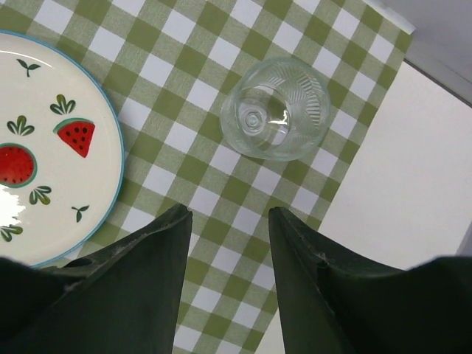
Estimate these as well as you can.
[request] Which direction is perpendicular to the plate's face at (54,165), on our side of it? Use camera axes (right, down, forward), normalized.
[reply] x=0.17, y=0.09, z=-0.98
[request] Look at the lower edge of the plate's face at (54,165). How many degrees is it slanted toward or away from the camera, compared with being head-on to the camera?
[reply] 3° away
